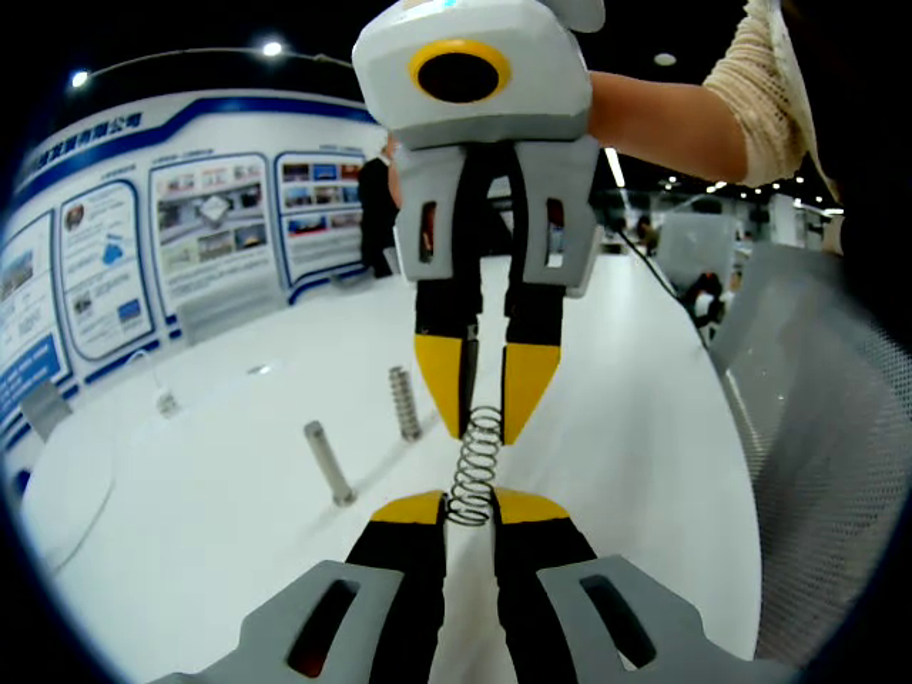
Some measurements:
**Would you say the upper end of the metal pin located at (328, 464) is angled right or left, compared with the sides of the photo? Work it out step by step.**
Ends: upper (310, 422); lower (348, 504)
Result: Left.

